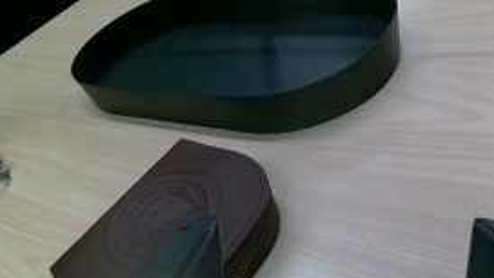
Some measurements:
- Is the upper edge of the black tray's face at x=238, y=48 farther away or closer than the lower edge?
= Farther away
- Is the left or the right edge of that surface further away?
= Left
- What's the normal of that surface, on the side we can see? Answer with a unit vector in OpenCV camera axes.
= [-0.37, -0.72, -0.58]
